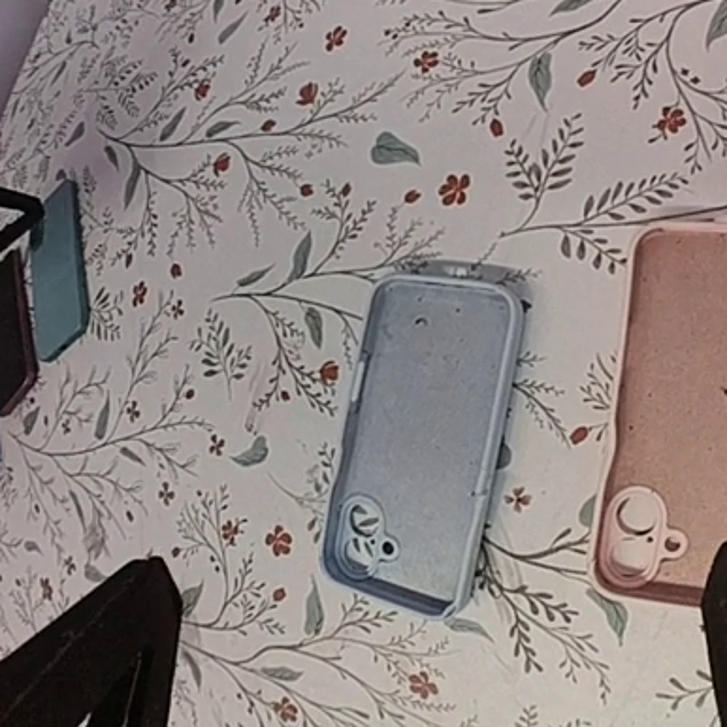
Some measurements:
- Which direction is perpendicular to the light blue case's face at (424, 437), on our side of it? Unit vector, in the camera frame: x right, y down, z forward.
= [-0.52, -0.12, -0.84]
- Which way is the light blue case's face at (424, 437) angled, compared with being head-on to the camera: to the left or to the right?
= To the left
